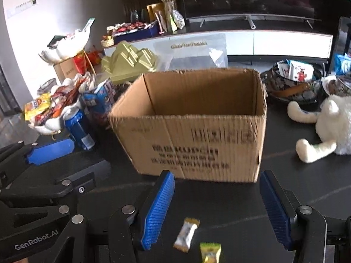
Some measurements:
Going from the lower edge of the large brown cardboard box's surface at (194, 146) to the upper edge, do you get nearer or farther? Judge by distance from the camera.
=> nearer
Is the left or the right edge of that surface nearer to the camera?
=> right
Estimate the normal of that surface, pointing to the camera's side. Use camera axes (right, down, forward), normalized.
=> [-0.27, 0.69, -0.67]
